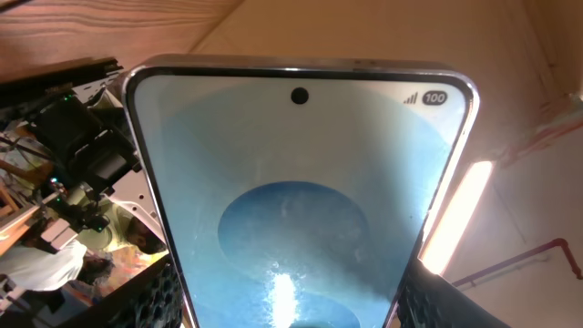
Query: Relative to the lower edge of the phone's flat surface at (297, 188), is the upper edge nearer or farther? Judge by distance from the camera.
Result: Nearer.
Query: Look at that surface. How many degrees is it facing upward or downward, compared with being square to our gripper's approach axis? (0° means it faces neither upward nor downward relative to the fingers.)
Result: Downward by 3°.
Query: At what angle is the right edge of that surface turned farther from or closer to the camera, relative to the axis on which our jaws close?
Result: 0°.
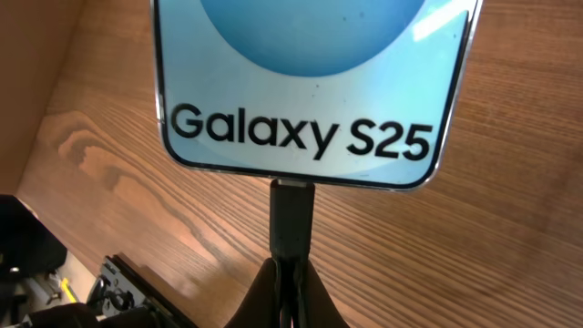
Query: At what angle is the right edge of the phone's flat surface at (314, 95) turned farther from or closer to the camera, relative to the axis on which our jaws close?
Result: Closer to the camera by 5°.
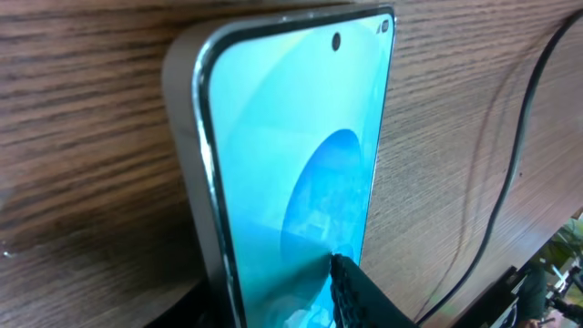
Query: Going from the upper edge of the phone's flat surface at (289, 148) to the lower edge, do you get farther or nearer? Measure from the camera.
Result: Farther.
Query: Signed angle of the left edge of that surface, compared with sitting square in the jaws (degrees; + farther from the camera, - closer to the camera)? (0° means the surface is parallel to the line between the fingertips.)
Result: -42
